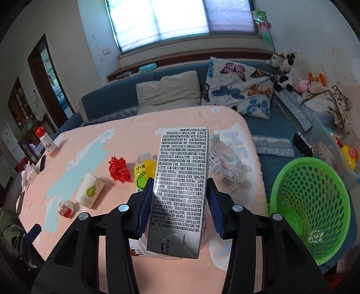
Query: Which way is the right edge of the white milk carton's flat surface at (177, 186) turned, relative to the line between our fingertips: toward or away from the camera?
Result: toward the camera
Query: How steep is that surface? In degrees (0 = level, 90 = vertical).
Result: 28 degrees
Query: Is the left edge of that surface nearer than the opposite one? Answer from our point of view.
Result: no
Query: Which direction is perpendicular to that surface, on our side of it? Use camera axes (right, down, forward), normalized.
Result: (-0.20, -0.31, -0.93)
